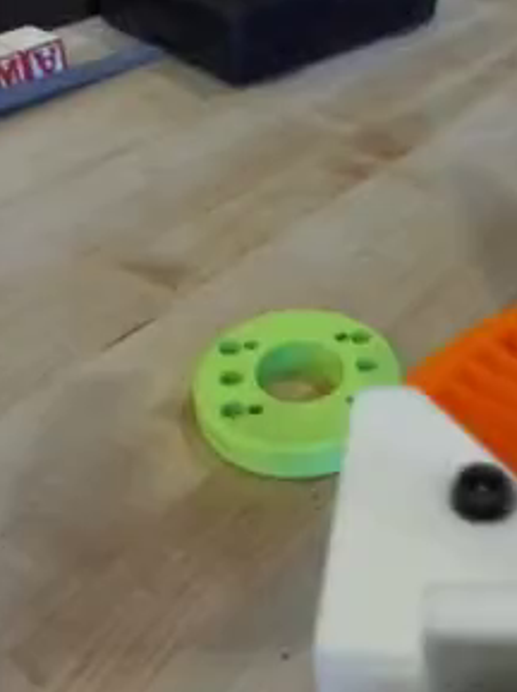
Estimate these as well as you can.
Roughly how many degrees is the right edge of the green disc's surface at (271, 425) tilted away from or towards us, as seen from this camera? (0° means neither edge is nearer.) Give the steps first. Normal (right, down, forward): [-0.06, -0.75, -0.66]
Result: 5 degrees towards us
